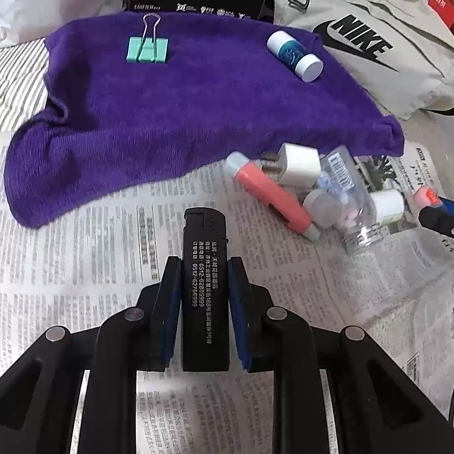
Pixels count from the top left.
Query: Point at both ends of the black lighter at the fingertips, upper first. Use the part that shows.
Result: (205, 207) and (204, 372)
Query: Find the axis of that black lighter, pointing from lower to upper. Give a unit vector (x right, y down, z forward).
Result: [-0.03, -0.91, 0.41]
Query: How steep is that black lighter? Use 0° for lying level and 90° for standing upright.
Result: 2°
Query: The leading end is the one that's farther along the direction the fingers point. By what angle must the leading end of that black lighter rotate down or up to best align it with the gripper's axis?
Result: turn it 44° down
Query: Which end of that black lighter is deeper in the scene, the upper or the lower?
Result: upper
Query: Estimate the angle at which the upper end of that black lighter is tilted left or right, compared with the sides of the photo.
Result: 0°
